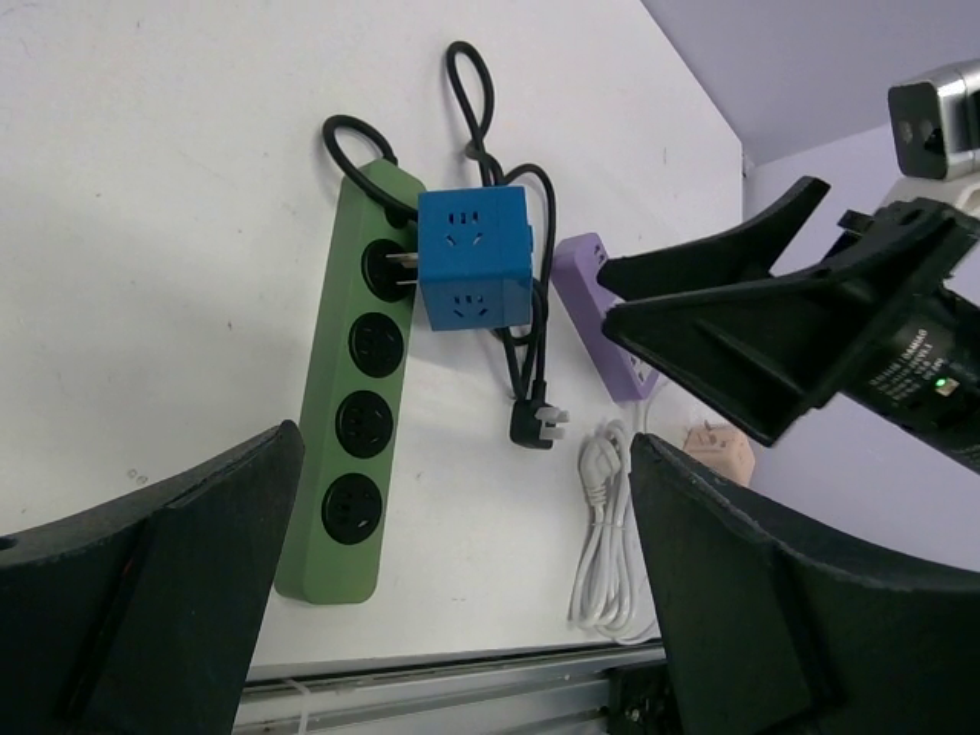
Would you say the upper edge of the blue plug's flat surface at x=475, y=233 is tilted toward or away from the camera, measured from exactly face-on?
Away.
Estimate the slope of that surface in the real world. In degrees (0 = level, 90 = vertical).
50 degrees.
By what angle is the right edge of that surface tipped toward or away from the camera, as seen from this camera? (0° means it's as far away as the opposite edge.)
Toward by 4 degrees.
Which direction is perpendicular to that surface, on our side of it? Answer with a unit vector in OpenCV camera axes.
(-0.04, -0.33, -0.94)
